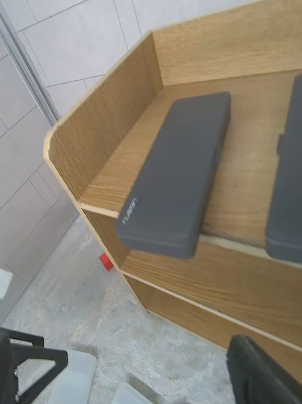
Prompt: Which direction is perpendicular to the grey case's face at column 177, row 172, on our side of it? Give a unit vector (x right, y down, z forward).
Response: x=-0.25, y=-0.65, z=-0.72

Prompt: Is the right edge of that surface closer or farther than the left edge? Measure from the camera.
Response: closer

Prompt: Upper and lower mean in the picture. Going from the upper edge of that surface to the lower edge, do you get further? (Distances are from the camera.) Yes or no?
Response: no

